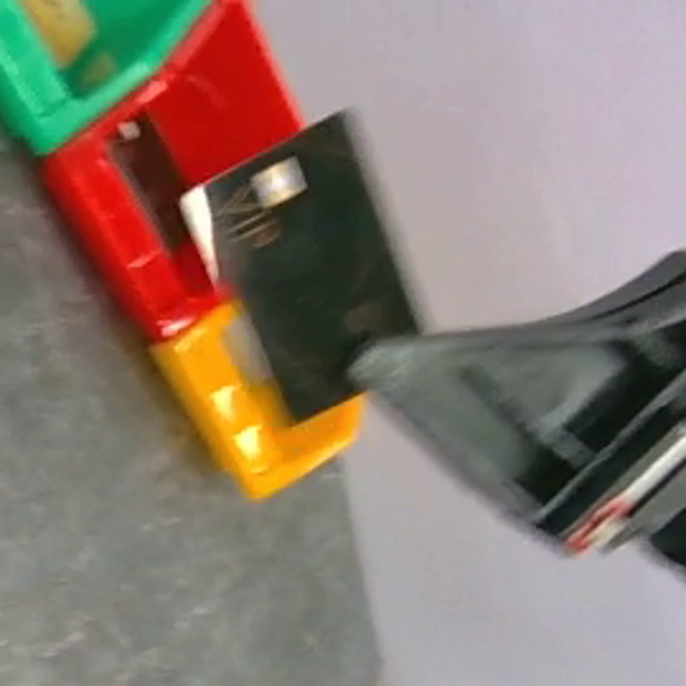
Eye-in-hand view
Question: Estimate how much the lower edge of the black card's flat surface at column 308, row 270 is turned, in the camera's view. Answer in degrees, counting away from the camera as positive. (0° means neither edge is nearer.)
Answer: 1

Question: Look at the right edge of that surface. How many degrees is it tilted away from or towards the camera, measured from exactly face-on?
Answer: 16° away from the camera.

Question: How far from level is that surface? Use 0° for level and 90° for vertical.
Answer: 53°.

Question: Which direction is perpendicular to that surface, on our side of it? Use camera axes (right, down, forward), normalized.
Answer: (0.31, 0.08, -0.95)

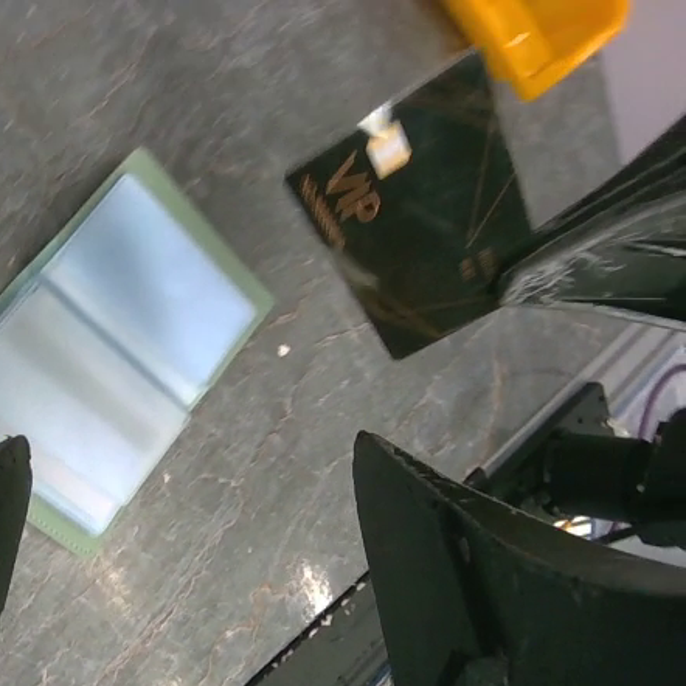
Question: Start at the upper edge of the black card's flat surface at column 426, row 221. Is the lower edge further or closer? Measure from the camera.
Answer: Further.

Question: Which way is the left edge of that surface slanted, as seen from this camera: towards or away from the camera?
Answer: Towards the camera.

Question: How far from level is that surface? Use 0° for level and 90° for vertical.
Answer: 48°.

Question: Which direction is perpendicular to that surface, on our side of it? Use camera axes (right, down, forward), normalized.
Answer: (0.28, 0.62, -0.73)

